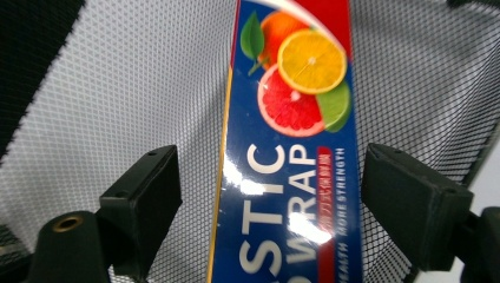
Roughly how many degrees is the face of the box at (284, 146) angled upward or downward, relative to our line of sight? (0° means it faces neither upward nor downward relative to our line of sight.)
13° up
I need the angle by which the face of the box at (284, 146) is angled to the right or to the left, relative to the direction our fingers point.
6° left
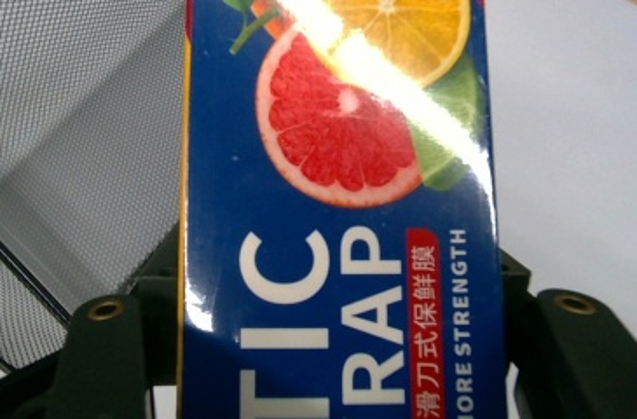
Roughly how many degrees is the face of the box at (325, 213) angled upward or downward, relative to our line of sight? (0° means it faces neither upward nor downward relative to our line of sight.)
6° up
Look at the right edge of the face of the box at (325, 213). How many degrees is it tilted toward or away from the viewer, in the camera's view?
4° away
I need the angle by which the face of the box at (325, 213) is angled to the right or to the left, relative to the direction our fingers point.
2° left
